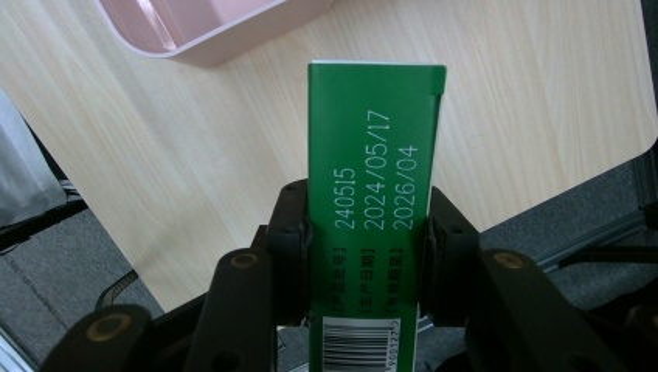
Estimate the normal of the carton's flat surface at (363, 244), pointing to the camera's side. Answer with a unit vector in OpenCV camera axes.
x=-0.03, y=0.25, z=-0.97
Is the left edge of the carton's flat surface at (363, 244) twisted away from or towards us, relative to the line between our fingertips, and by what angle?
2 deg away from us
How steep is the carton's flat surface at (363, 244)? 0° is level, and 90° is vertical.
9 deg
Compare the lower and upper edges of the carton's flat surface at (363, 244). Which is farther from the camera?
the lower edge
